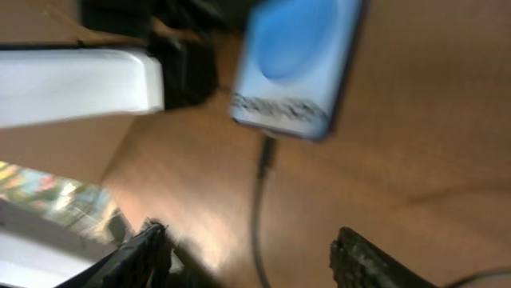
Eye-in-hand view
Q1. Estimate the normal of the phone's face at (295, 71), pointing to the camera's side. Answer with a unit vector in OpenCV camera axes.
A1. x=-0.73, y=-0.15, z=-0.67

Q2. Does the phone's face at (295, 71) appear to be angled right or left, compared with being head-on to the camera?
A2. left

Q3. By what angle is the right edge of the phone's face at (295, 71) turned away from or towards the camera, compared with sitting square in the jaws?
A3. 47 degrees towards

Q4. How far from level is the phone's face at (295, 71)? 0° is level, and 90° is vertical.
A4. 16 degrees

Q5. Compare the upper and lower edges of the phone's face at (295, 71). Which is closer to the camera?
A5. lower

